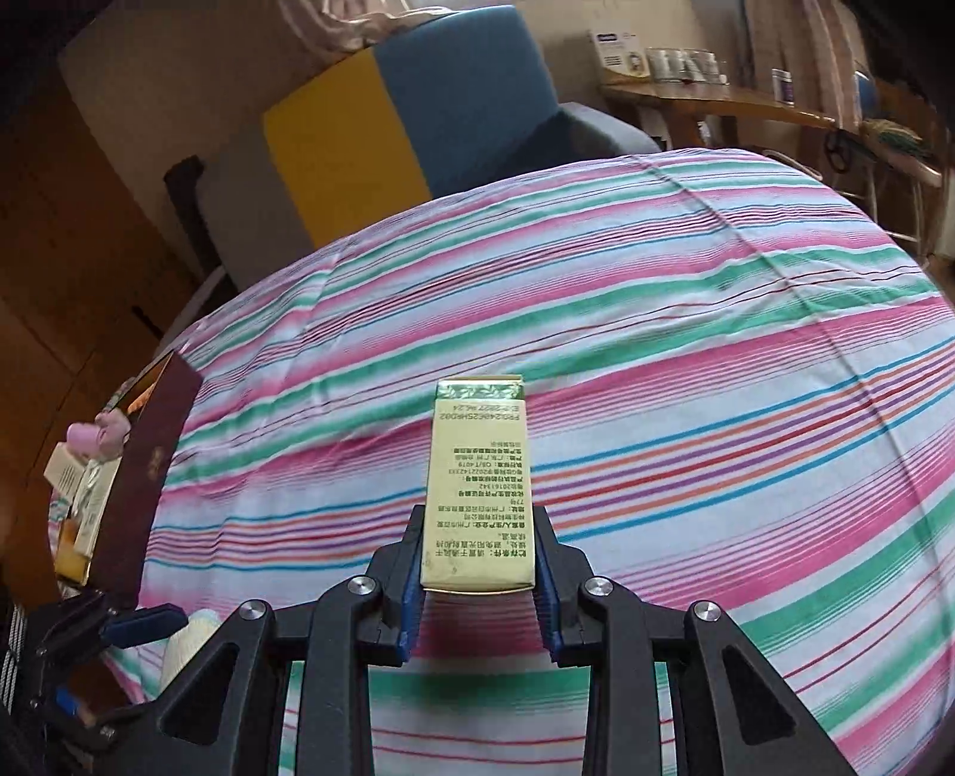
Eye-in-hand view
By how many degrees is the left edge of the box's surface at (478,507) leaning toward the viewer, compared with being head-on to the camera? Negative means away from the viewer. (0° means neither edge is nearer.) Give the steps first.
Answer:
Normal (right, down, forward): [0.00, -0.67, -0.74]
Result: 0
